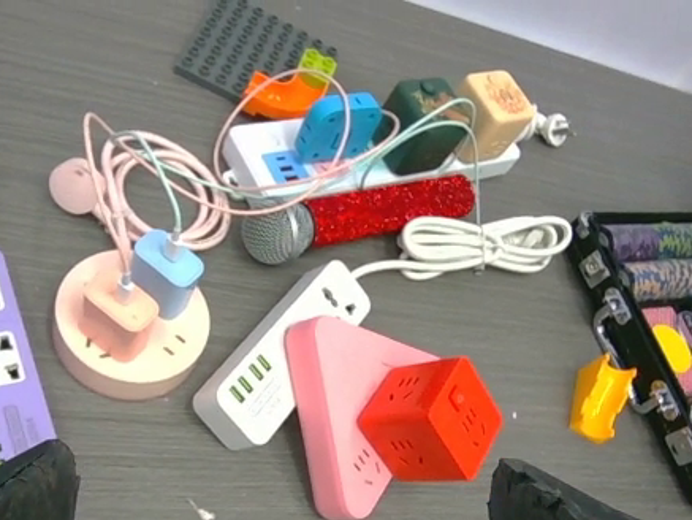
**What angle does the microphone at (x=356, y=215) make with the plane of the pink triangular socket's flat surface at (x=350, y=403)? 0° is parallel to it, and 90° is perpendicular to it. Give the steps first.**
Ends: right (x=473, y=187); left (x=243, y=243)
Axis, left to right (right, down, forward): [0.73, -0.21, 0.65]
Other normal: [0.66, -0.28, -0.70]
Result: 5 deg

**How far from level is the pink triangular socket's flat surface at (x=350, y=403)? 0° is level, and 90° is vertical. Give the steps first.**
Normal (right, down, forward): [0.66, -0.28, -0.70]
Up: [0.41, -0.56, -0.72]
Result: 21 deg

